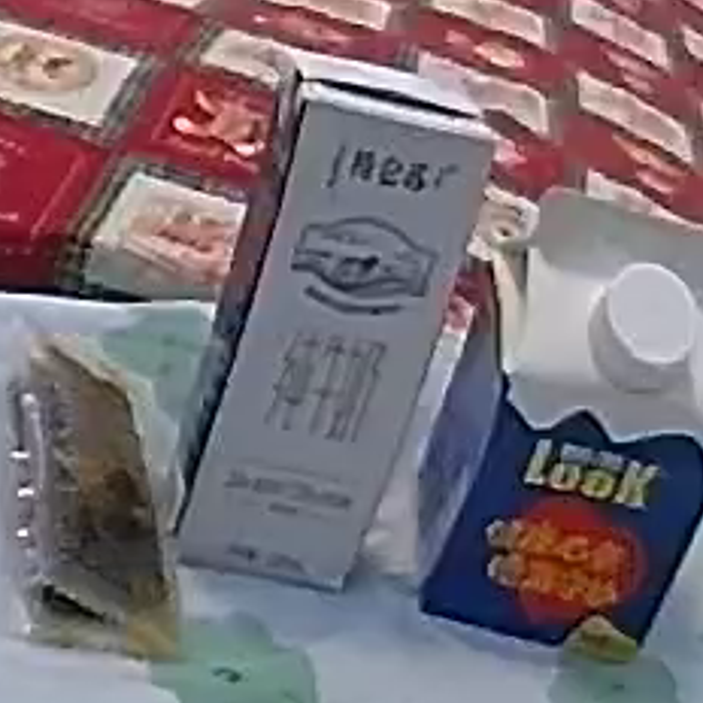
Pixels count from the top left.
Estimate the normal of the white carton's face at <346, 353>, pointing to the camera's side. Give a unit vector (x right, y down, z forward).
x=0.17, y=0.46, z=-0.87
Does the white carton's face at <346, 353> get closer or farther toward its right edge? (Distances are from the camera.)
farther
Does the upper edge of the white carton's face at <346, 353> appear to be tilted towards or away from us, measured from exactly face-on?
towards
